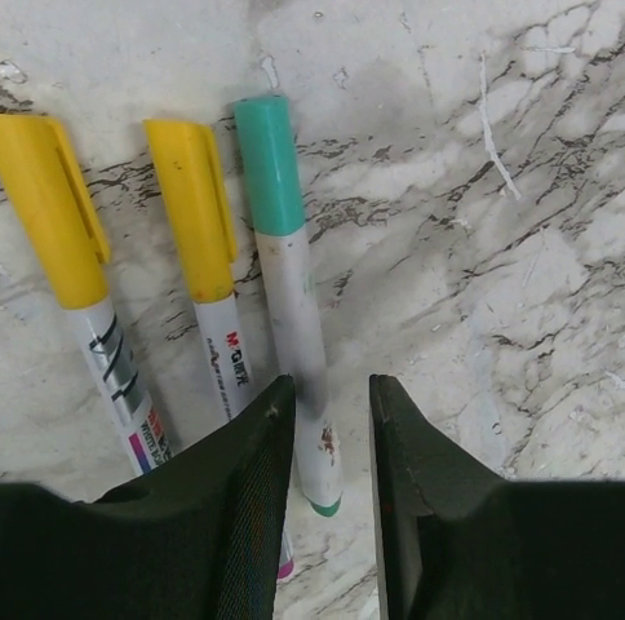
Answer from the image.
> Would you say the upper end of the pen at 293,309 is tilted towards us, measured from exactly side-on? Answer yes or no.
Yes
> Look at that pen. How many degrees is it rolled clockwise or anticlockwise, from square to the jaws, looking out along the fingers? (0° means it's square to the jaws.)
Anticlockwise by 6°
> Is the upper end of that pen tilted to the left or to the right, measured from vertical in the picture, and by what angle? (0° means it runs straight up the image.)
Left by 10°
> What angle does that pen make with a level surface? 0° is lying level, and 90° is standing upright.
1°
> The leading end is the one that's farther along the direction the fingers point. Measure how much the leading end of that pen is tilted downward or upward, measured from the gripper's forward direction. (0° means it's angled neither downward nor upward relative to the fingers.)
Up by 66°
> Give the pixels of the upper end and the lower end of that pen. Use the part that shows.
257,97 and 328,516
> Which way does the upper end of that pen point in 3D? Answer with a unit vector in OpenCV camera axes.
[-0.14, -0.89, -0.43]
